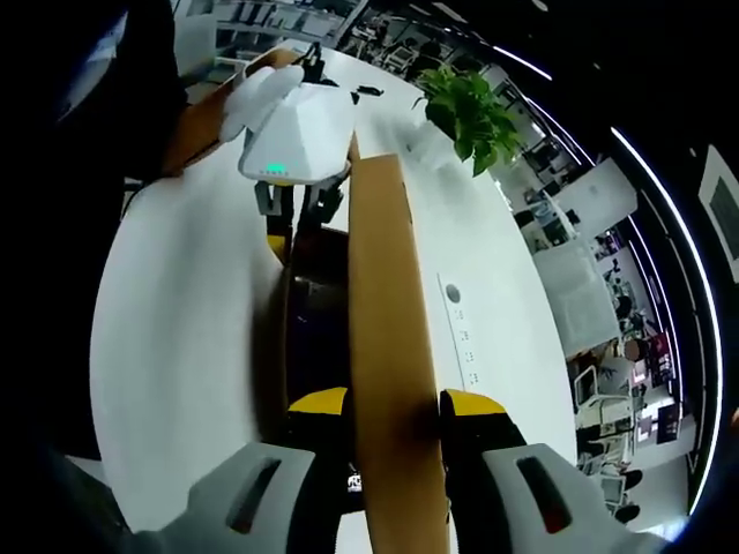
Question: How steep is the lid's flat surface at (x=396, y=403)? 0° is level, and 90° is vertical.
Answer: 36°

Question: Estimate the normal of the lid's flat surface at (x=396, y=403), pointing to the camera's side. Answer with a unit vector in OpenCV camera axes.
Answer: x=-0.13, y=-0.58, z=-0.80

